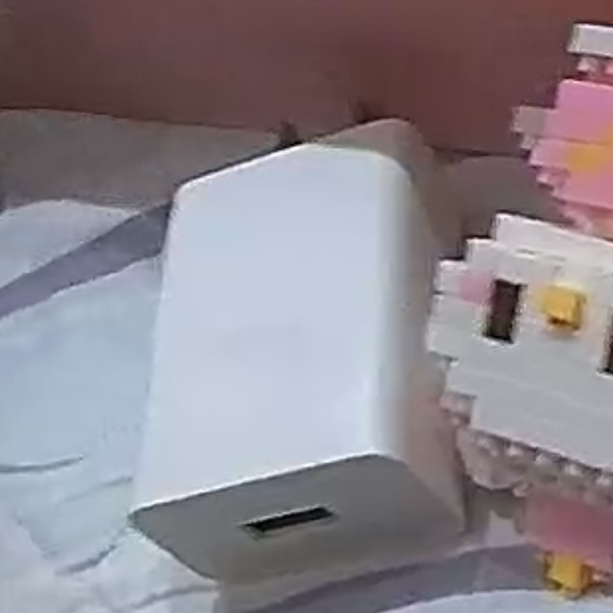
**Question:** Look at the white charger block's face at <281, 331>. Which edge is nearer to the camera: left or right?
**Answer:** Right.

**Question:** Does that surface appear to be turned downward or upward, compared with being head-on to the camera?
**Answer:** Up.

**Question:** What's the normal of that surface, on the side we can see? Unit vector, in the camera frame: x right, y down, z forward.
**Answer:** (-0.49, -0.53, -0.69)

